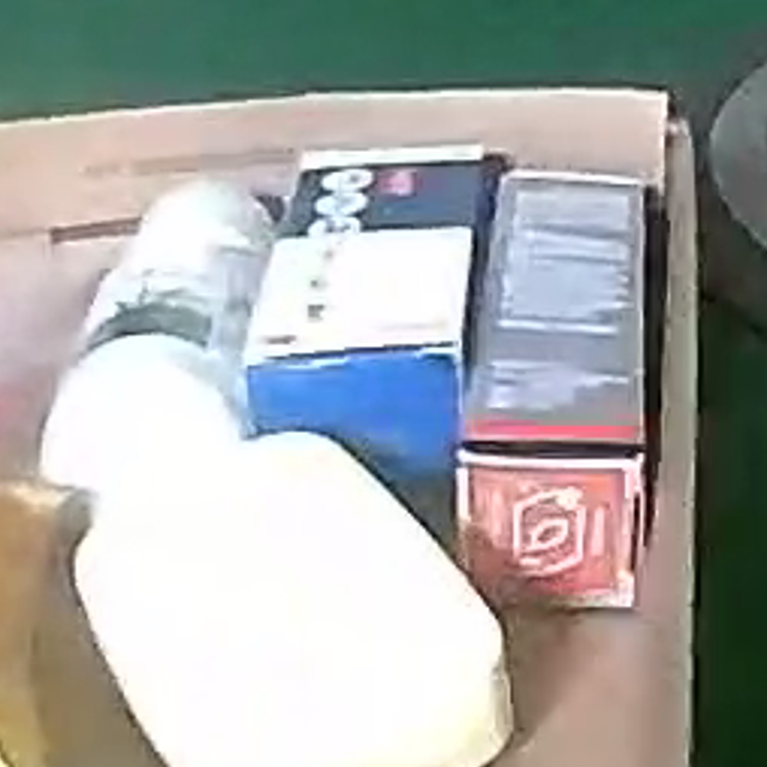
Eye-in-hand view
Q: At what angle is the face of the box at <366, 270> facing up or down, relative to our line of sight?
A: 62° up.
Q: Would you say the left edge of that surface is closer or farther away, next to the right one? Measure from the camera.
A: Farther away.
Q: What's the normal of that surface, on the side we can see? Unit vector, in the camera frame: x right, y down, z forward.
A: x=-0.09, y=-0.85, z=-0.51
